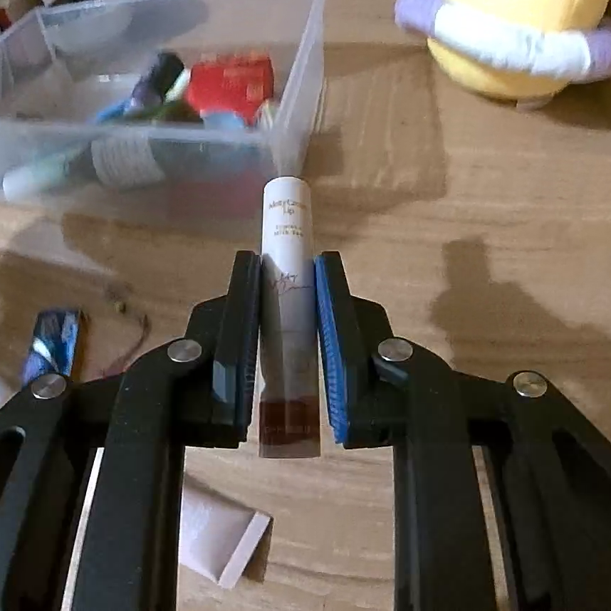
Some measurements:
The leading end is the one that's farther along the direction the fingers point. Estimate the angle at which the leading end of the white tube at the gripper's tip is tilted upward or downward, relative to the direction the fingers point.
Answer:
35° up.
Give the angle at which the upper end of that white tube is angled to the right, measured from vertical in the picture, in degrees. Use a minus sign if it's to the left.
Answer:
0
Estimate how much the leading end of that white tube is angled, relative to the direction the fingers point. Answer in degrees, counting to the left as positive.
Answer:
0
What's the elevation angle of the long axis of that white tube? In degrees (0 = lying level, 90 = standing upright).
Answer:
7°.
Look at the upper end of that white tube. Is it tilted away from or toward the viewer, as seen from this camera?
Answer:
Away.
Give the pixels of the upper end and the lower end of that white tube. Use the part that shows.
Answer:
(287, 176) and (288, 457)
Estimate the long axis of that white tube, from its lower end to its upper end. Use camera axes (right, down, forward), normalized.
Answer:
(-0.03, -0.93, 0.36)
